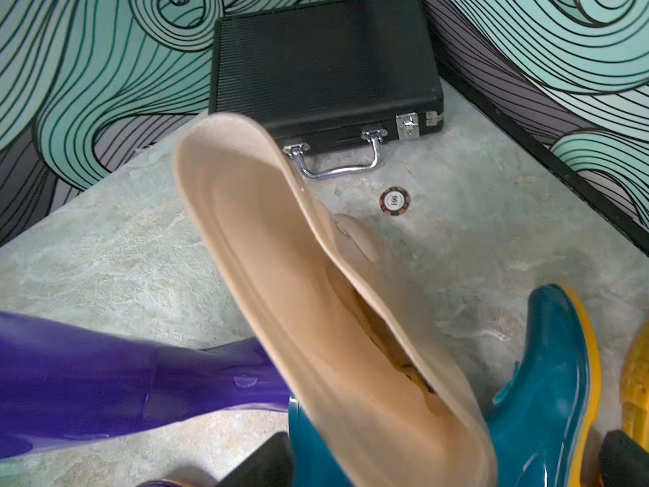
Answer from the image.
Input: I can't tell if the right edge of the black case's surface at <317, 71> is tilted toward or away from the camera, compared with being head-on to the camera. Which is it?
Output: Toward.
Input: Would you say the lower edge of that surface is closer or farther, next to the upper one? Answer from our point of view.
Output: Closer.
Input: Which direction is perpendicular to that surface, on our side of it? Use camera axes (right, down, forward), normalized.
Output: (-0.33, -0.41, -0.85)
